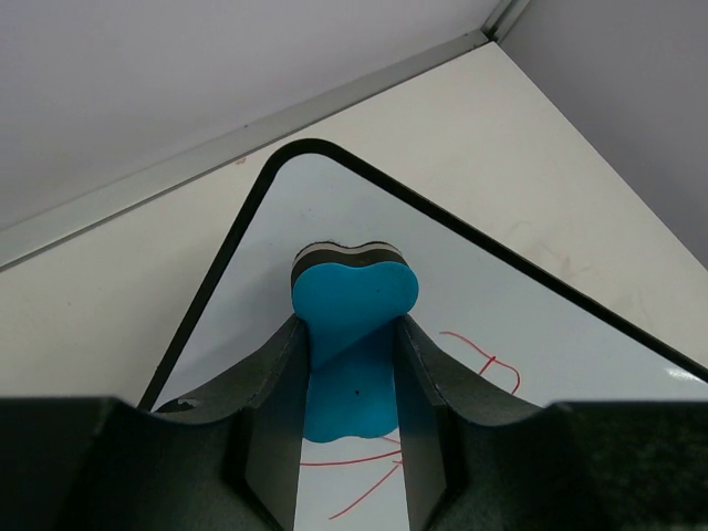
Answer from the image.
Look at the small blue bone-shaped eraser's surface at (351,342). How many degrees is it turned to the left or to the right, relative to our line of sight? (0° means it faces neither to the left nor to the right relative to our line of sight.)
Right by 7 deg
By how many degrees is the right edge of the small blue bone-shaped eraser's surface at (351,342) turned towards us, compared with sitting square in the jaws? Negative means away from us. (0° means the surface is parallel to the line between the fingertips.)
-7
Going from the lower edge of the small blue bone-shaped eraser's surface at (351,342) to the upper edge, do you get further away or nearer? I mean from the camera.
Nearer
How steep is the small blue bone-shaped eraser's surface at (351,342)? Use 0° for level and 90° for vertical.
49 deg
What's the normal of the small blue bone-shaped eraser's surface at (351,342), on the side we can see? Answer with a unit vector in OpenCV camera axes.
[0.12, 0.36, -0.93]
